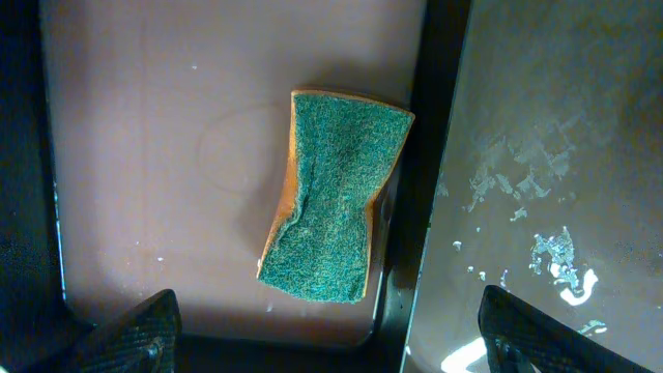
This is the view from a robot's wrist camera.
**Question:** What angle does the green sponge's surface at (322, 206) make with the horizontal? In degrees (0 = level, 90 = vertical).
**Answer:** 2°

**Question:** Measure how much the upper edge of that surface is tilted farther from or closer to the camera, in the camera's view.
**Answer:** Closer by 16°

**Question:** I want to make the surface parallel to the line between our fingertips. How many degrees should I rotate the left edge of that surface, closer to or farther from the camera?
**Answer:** Turn it closer to the camera by 2°

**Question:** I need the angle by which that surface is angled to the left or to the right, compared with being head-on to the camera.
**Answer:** Left by 4°

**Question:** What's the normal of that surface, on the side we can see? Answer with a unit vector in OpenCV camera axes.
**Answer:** [-0.04, 0.21, -0.98]

